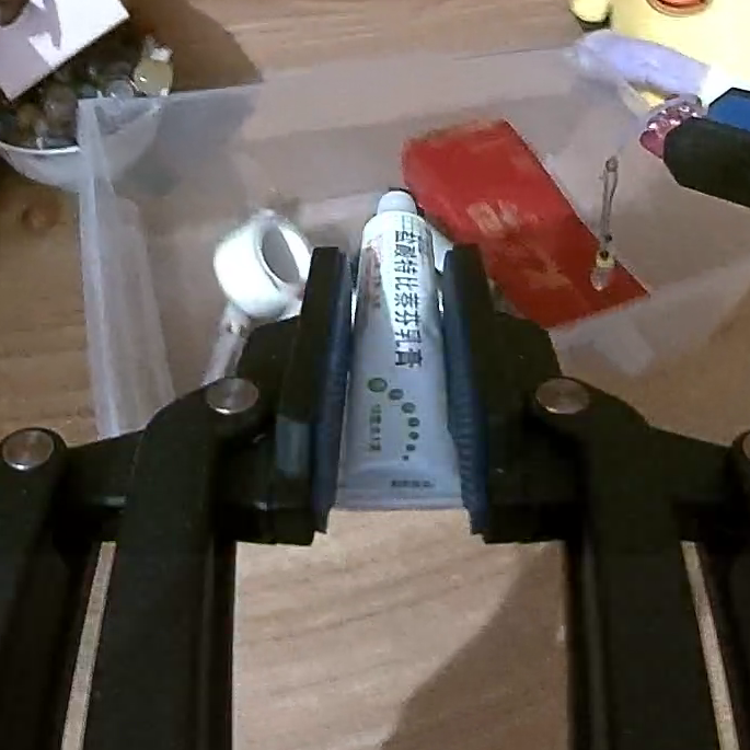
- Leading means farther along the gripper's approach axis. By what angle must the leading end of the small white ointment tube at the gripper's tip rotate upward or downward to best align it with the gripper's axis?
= Turn it 11 degrees down
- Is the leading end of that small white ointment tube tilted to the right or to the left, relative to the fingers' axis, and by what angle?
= 1 degree right
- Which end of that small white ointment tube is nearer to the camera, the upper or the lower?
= Lower
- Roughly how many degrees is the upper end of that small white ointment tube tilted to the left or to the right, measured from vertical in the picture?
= 1 degree right
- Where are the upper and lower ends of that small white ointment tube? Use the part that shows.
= [403, 191] and [396, 511]
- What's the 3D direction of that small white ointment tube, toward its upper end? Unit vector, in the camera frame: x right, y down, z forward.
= x=0.04, y=-0.76, z=0.65
